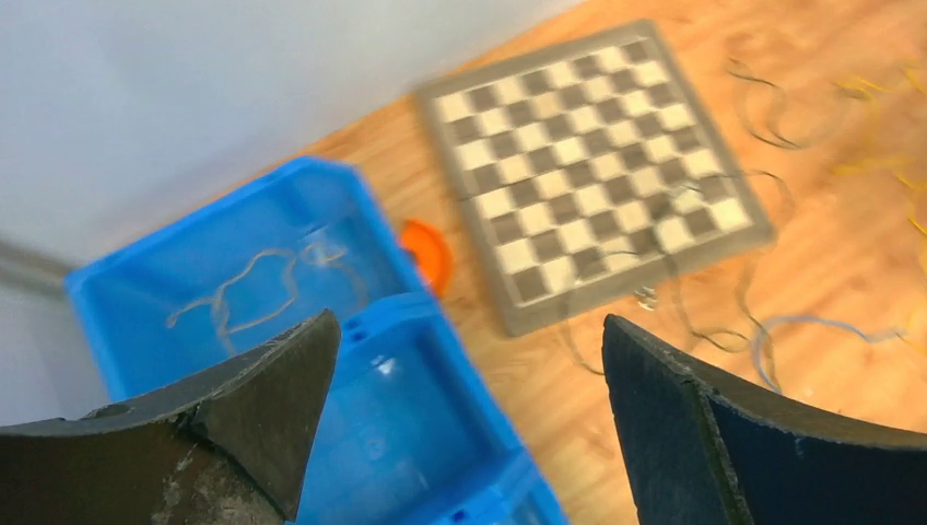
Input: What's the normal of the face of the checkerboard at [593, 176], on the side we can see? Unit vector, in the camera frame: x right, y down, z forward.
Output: [-0.01, -0.29, -0.96]
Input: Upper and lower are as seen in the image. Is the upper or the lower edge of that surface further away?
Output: Upper
